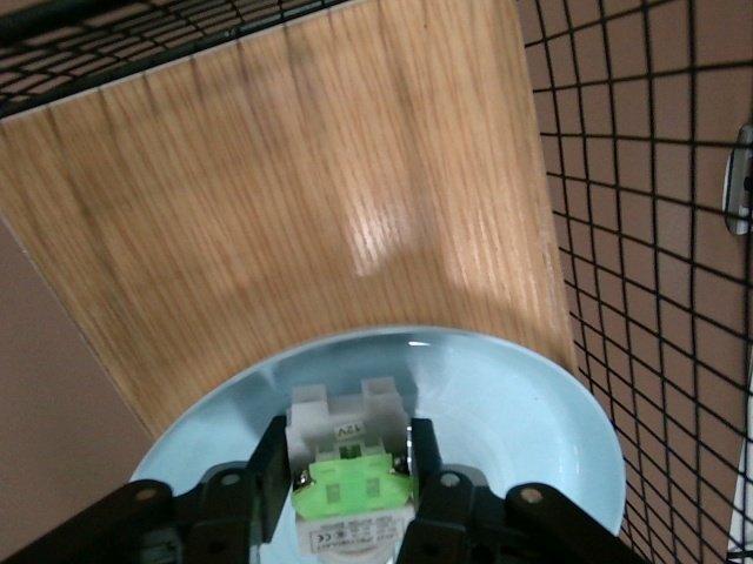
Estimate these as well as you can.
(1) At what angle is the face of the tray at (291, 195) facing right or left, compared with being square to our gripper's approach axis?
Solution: right by 9°
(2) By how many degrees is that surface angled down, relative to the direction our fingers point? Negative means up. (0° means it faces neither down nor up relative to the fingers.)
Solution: 15
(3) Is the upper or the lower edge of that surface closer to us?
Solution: upper
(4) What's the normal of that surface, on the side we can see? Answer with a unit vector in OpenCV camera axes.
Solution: x=0.15, y=0.32, z=-0.94
